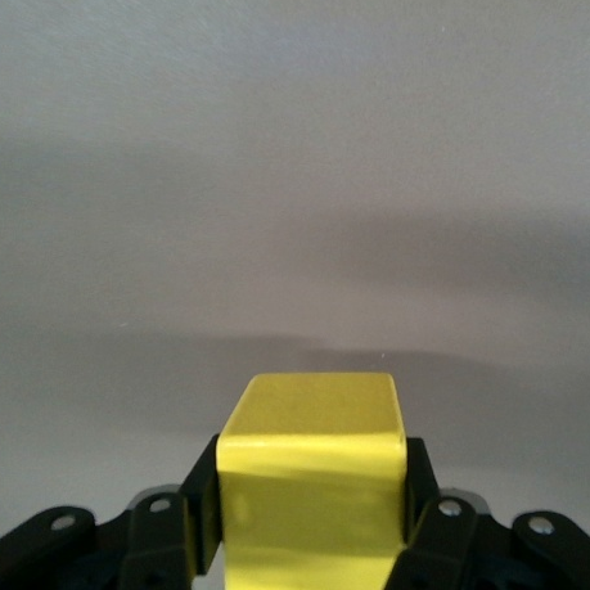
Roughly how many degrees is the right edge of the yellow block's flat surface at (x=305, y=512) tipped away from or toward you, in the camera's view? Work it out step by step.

Normal (right, down, forward): x=-0.09, y=0.19, z=-0.98
Result: Toward by 4 degrees

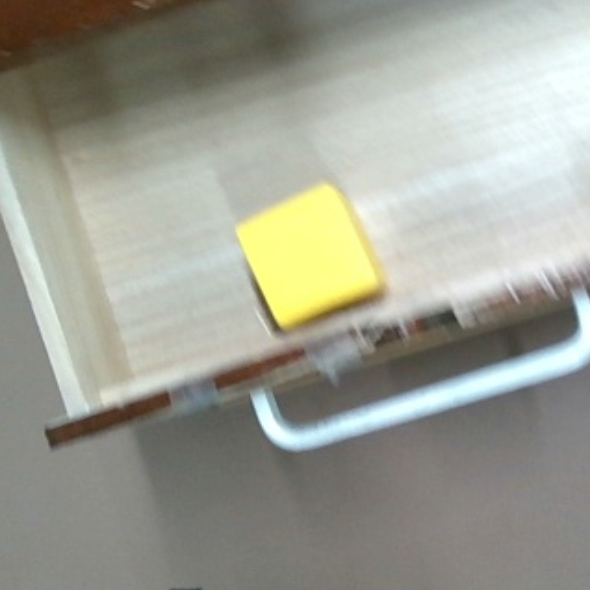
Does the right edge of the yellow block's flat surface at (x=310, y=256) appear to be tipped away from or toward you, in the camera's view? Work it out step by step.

Normal (right, down, forward): x=-0.25, y=-0.08, z=-0.96
Result: Toward

